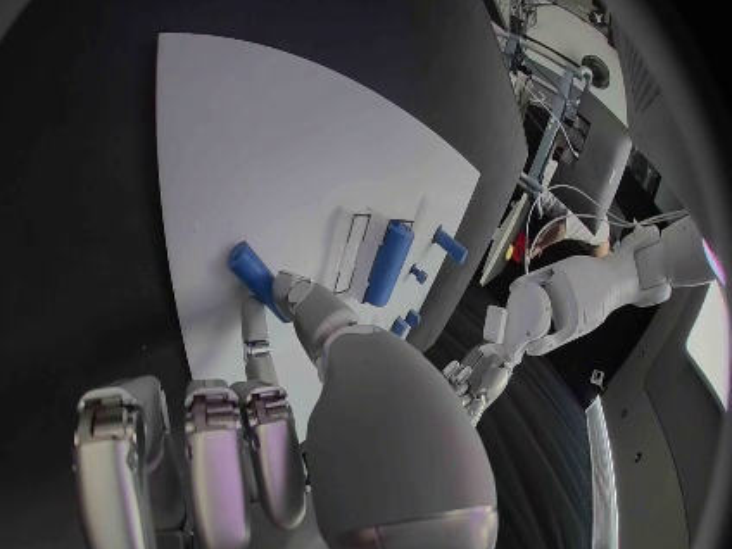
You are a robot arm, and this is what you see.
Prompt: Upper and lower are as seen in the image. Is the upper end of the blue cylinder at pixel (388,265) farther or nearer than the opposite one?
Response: nearer

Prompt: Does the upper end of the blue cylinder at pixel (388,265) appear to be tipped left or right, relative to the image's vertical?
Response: right

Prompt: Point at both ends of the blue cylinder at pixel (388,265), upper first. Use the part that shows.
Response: (403,223) and (372,306)

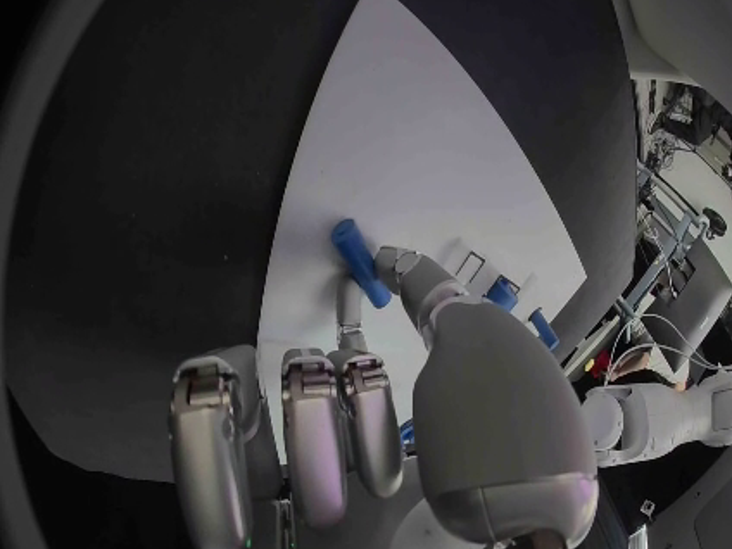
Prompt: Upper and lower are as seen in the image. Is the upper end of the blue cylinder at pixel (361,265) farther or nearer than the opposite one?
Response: nearer

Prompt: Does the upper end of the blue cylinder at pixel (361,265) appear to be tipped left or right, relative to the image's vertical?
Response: left

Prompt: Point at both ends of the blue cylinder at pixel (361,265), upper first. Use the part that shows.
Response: (340,223) and (381,307)

